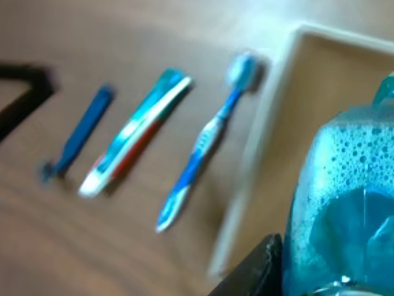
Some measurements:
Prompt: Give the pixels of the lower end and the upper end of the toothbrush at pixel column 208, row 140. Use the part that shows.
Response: column 157, row 232 and column 255, row 56

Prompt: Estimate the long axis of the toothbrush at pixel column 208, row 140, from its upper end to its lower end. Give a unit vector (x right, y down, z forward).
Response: x=-0.43, y=0.86, z=0.28

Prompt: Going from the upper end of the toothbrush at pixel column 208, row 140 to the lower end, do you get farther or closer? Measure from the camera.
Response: farther

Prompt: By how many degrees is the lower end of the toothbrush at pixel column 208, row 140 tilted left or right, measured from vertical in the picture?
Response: left by 29°

